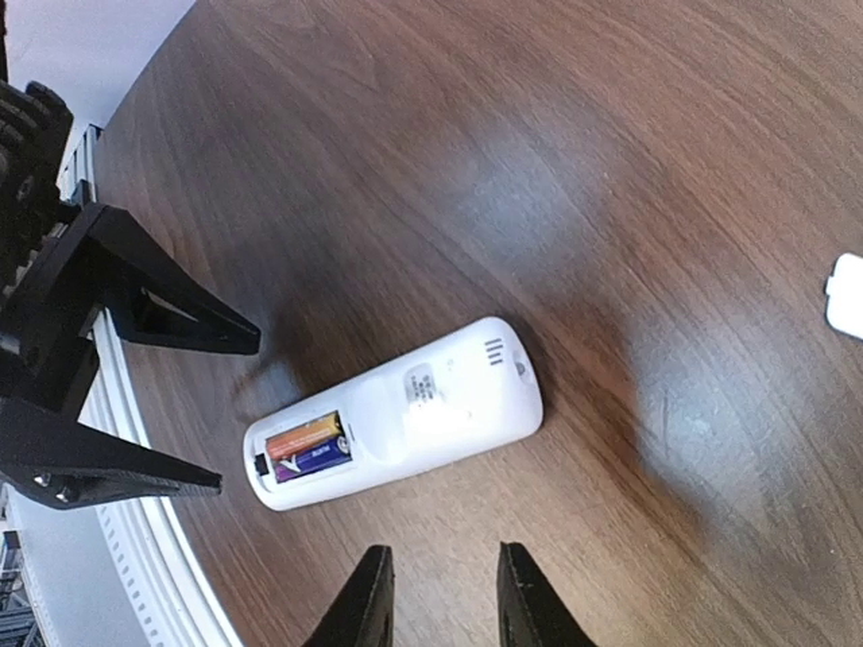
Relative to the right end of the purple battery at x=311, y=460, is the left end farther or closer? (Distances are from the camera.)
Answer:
Farther
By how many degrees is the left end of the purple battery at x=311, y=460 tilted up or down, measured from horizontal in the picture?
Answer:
20° down
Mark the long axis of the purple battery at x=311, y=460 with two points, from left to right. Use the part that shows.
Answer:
x=273, y=474 and x=349, y=446
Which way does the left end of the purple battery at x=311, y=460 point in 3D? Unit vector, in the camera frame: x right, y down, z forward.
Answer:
(-0.83, 0.42, 0.36)
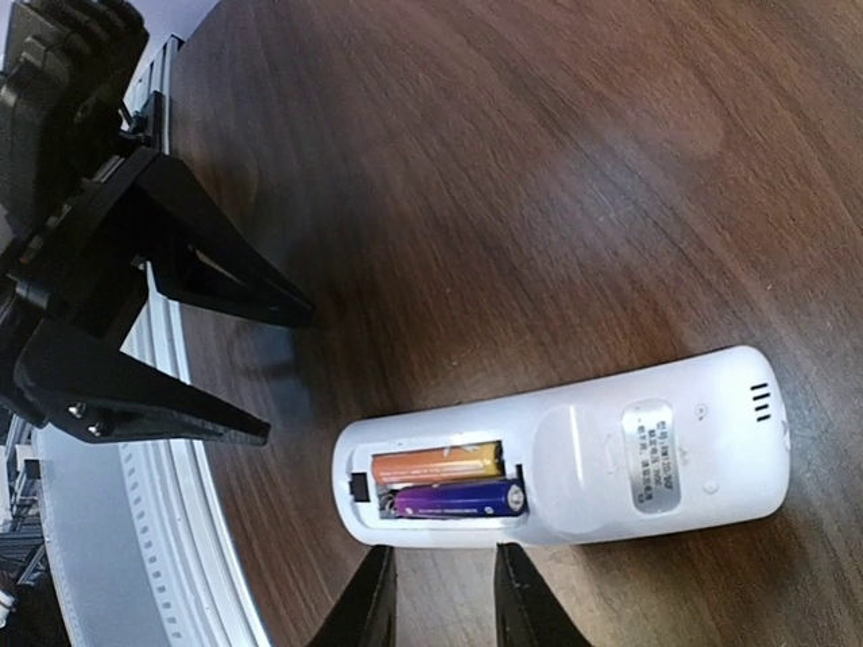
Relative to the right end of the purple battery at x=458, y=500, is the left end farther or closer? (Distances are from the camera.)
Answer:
Farther
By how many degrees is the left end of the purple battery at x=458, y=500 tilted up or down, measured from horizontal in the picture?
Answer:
2° down
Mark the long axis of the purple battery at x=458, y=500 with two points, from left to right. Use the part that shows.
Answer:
x=391, y=501 and x=525, y=497
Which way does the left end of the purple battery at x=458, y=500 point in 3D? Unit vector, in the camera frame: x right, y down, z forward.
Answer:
(-0.82, 0.23, 0.52)
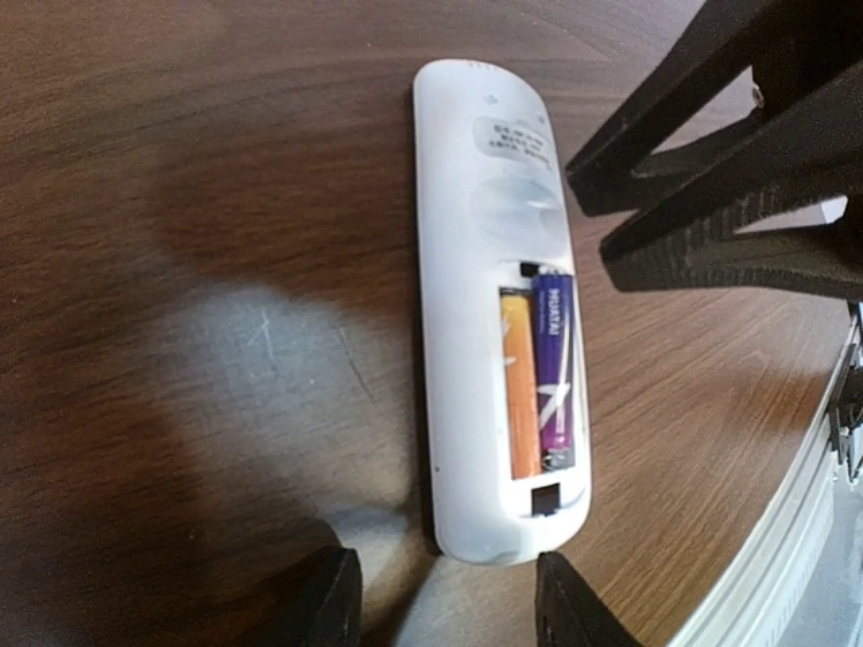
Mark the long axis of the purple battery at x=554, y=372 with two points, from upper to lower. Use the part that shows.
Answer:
x=551, y=273 and x=554, y=470
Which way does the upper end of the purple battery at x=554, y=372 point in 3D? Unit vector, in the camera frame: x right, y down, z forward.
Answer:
(-0.02, -1.00, 0.08)
